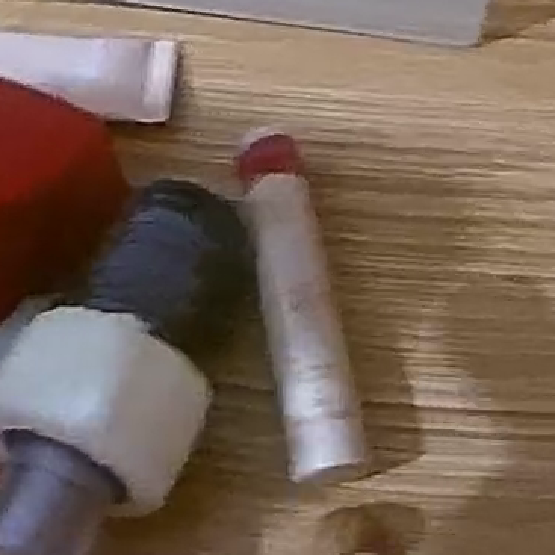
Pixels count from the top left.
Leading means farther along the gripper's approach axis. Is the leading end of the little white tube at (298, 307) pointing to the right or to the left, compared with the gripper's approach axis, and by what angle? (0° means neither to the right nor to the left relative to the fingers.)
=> 9 degrees left
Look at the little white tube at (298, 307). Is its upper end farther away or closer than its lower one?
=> farther away
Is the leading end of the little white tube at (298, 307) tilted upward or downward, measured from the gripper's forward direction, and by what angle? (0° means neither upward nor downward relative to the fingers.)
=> 26 degrees up
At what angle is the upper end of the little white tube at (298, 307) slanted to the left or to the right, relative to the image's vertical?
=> 11 degrees left
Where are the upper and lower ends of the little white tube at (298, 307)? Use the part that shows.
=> (264, 131) and (332, 482)
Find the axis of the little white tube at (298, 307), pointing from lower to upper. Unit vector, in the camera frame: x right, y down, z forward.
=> x=-0.16, y=-0.88, z=0.45
